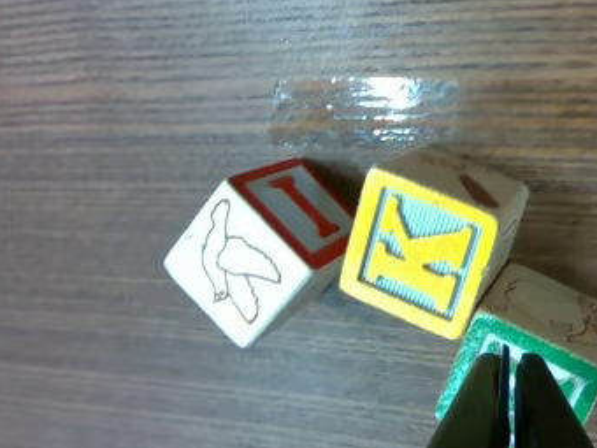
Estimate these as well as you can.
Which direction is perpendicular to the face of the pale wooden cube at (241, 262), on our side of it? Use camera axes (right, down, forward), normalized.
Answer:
[-0.55, 0.26, -0.79]
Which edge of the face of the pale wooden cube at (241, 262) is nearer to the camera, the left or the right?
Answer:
Right
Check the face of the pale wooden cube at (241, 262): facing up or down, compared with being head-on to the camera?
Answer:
Down
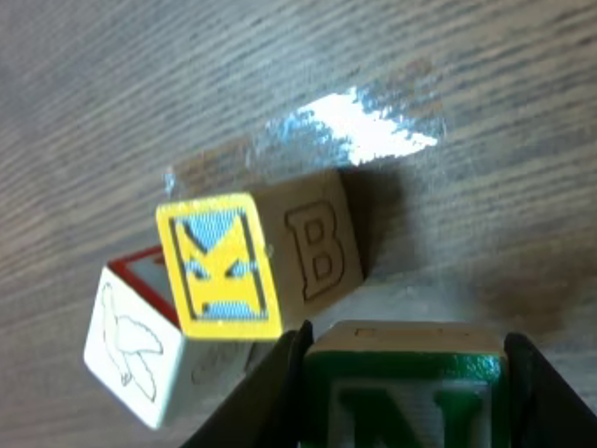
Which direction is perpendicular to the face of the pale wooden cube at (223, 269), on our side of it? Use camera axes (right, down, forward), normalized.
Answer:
[-0.62, 0.22, -0.75]
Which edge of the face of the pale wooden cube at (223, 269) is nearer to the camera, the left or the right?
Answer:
Right
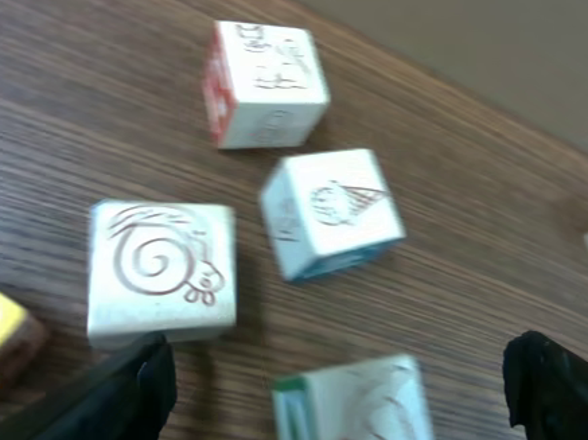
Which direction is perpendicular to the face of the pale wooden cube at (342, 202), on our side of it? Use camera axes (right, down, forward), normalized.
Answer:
[0.28, -0.36, -0.89]
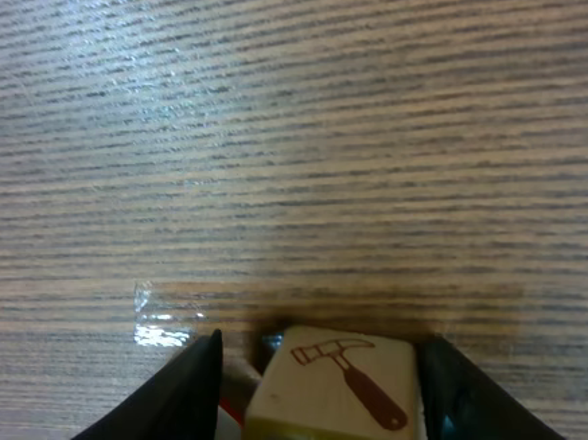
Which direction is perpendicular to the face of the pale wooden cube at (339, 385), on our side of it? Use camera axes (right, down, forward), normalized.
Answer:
[0.02, -0.93, -0.36]
